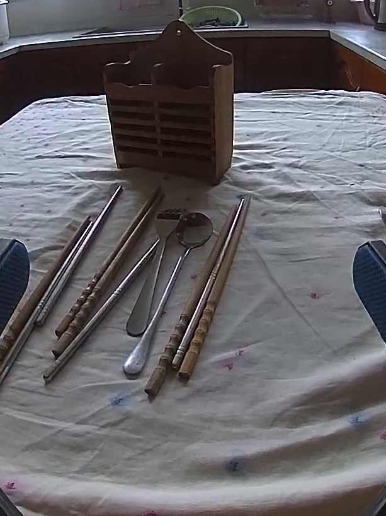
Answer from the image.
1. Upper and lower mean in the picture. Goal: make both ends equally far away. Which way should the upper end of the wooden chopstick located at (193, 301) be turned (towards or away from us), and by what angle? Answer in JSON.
{"turn": "towards", "degrees": 46}
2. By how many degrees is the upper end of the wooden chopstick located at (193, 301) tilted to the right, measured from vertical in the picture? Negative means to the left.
25
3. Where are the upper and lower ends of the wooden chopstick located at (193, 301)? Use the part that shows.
(236, 203) and (146, 397)
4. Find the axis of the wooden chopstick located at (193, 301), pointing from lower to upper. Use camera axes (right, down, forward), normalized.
x=0.30, y=-0.60, z=0.74
